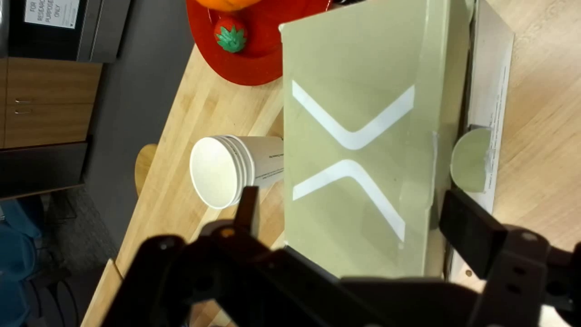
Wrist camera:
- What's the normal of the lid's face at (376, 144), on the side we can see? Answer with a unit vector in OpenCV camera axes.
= x=-0.68, y=0.15, z=-0.72
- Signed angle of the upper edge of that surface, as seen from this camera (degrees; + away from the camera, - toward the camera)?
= -7
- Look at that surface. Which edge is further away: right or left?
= left
